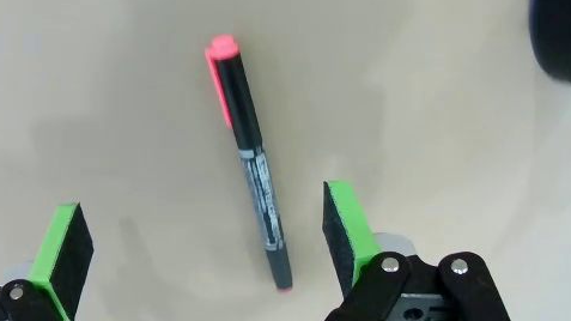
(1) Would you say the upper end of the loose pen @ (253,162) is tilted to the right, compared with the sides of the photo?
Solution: nope
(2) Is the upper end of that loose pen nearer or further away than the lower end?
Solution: nearer
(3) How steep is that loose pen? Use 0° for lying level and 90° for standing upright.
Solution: 0 degrees
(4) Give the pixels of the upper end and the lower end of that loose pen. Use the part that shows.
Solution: (218,36) and (287,288)
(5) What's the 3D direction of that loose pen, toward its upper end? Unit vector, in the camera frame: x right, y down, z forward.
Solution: [-0.20, -0.83, -0.51]
